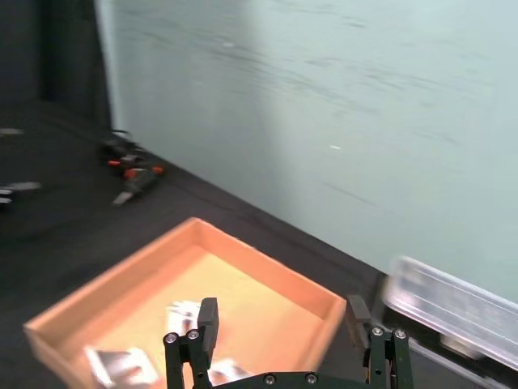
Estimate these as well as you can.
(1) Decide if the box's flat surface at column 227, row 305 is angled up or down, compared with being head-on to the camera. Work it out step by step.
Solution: Normal (right, down, forward): [0.19, -0.83, -0.52]
Result: up
